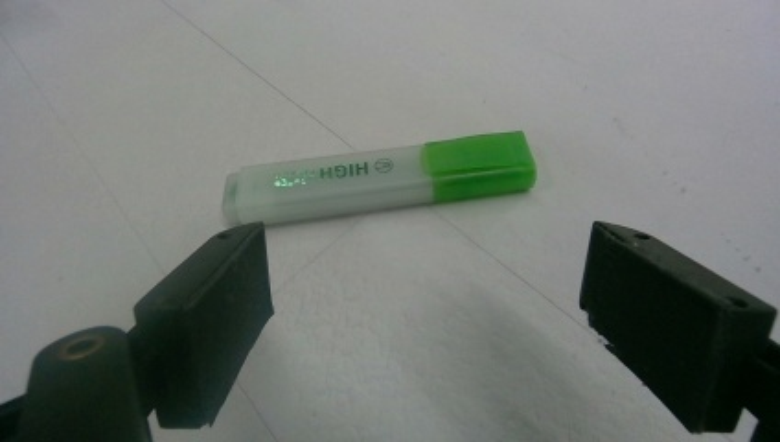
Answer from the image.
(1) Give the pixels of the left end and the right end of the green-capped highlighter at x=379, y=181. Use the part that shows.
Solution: x=221, y=203 and x=535, y=159
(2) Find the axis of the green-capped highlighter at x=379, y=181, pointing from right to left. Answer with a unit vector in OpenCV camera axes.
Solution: x=-0.99, y=0.14, z=0.01
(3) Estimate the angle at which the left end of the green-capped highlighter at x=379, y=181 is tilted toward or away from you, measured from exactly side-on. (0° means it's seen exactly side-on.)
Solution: away from me by 1 degree
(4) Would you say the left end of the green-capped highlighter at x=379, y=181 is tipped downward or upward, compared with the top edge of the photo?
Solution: downward
